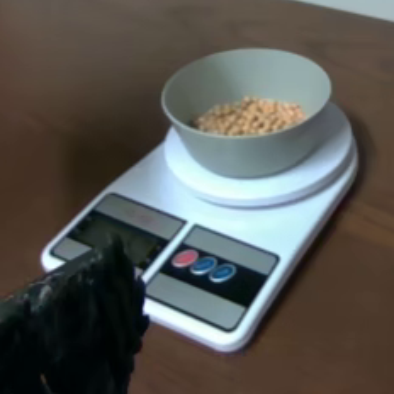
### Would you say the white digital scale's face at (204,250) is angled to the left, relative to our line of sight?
yes

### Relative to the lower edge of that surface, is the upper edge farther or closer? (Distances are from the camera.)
farther

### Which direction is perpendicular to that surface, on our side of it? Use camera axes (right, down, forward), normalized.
[-0.22, -0.67, -0.71]

